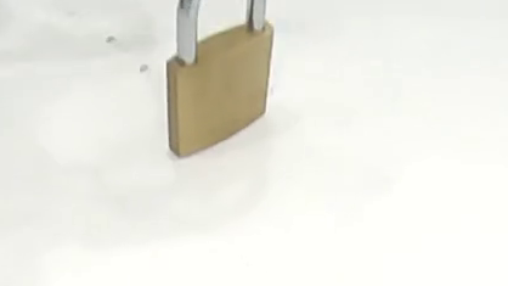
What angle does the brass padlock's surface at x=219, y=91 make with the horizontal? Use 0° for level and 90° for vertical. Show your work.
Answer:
Normal (right, down, forward): (0.60, 0.44, -0.66)
Up: (0.09, -0.82, -0.57)
Result: 86 degrees
